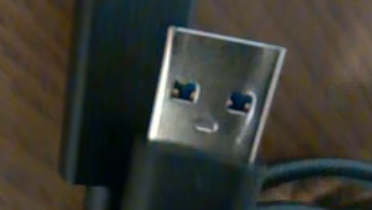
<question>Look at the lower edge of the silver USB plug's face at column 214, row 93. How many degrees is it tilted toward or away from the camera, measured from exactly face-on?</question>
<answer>Away from the camera by 2°.</answer>
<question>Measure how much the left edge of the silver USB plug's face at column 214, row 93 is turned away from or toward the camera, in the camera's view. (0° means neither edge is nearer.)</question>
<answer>Toward the camera by 8°.</answer>
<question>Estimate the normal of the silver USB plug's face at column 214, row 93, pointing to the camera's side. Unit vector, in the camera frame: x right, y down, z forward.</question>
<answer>[0.08, 0.05, -1.00]</answer>
